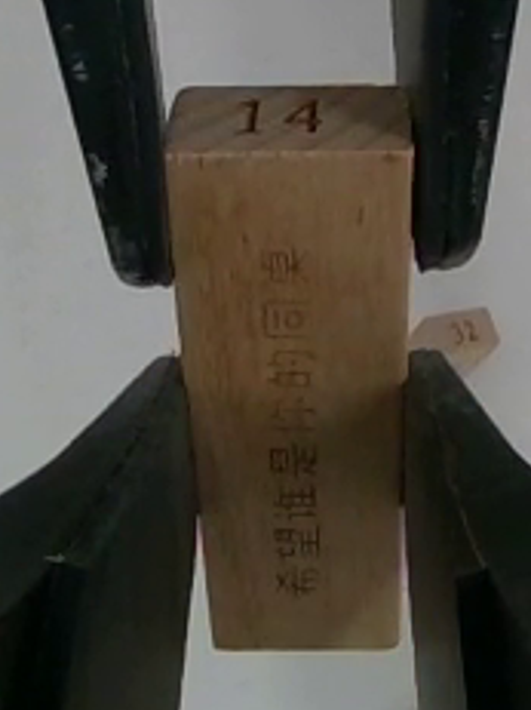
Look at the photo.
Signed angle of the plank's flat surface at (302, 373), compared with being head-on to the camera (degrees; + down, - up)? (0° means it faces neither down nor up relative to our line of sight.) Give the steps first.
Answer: Normal (right, down, forward): [-0.04, 0.61, -0.79]
Result: 38
